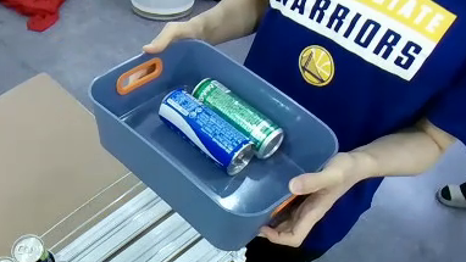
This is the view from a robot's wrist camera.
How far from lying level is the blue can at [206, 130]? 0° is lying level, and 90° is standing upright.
2 deg.

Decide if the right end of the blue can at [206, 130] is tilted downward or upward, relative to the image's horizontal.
Down.

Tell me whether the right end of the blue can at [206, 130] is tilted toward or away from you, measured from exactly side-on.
Toward.

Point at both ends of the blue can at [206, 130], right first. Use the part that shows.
[248, 163] and [163, 98]

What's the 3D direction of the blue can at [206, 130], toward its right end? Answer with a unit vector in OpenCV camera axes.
[0.72, 0.57, -0.40]

